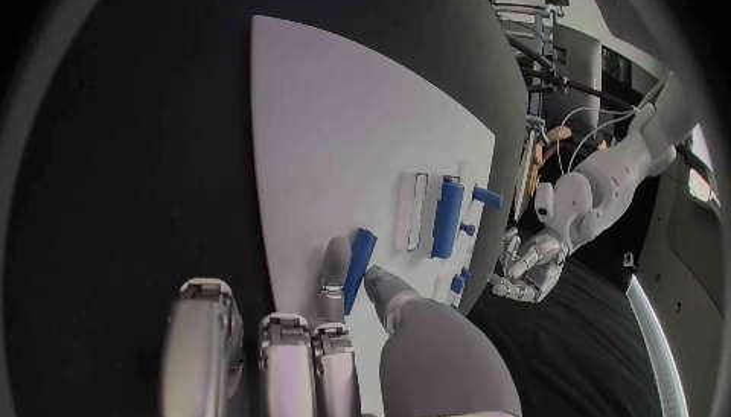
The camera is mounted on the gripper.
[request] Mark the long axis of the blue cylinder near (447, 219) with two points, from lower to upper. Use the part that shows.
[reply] (439, 259) and (454, 179)
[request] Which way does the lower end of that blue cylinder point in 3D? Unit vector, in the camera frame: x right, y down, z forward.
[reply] [-0.08, 0.96, 0.25]
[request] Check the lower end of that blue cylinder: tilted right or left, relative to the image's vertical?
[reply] left
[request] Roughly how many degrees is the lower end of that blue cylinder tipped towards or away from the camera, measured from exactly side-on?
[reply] away by 14 degrees
